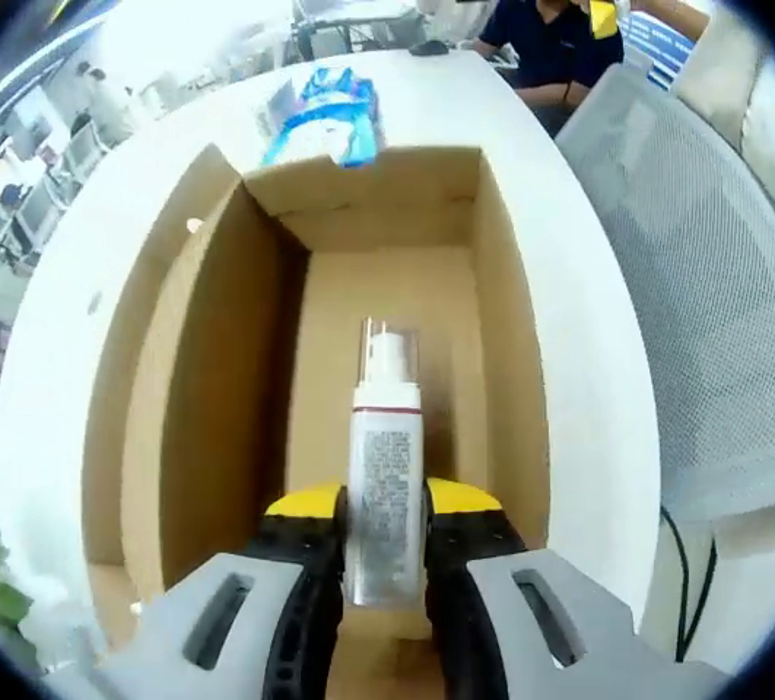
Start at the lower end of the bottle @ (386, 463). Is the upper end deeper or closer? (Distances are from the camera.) Deeper.
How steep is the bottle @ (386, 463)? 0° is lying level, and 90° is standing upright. 8 degrees.
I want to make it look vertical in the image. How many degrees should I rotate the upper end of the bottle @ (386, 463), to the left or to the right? Turn it 2 degrees to the left.
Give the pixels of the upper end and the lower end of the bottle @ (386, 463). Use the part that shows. (392, 319) and (380, 605)
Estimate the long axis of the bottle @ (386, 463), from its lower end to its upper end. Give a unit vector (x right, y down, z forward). x=0.04, y=-0.87, z=0.49
